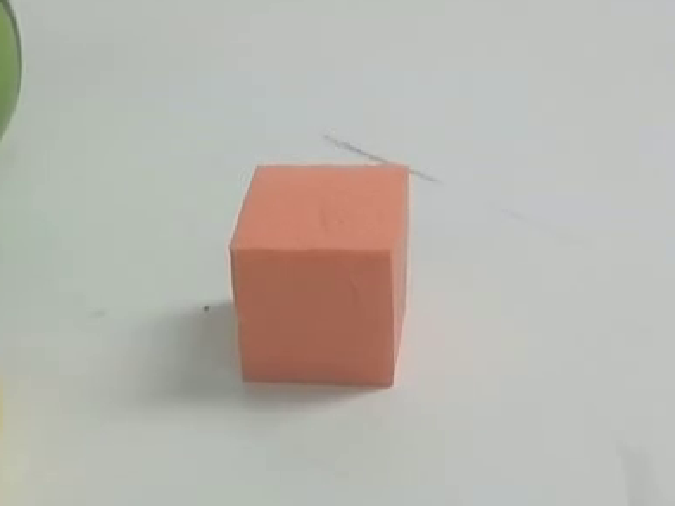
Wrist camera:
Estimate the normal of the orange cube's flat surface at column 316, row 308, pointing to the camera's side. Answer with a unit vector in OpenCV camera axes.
(-0.13, 0.59, -0.80)
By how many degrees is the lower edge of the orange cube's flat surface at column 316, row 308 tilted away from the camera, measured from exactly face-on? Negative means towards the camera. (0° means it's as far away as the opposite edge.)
38
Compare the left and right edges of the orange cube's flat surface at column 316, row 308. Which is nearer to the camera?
the right edge
